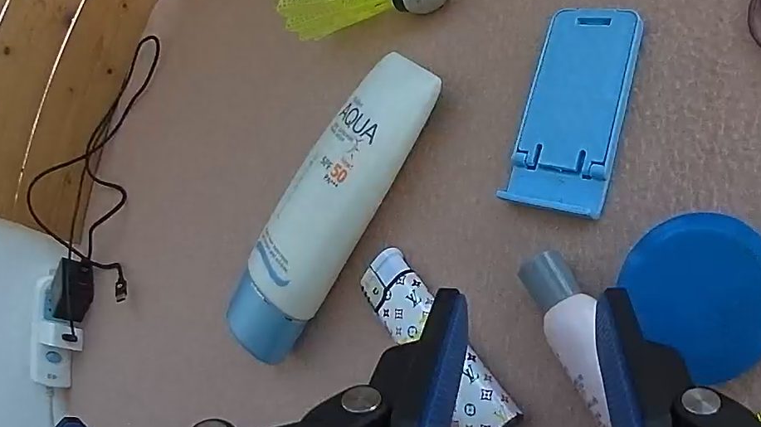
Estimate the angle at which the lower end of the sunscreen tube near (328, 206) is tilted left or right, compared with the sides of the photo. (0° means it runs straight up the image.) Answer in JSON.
{"direction": "left", "degrees": 31}
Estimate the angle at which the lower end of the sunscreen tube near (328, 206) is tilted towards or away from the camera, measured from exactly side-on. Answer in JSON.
{"direction": "away", "degrees": 14}
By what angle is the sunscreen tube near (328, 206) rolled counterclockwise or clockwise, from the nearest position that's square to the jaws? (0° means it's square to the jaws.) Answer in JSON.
{"direction": "clockwise", "degrees": 35}
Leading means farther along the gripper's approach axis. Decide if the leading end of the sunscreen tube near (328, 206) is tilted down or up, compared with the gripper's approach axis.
Up.
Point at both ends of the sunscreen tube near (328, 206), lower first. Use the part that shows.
(247, 352) and (419, 65)
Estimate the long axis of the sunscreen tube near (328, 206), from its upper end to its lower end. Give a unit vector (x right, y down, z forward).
[-0.53, 0.83, 0.18]
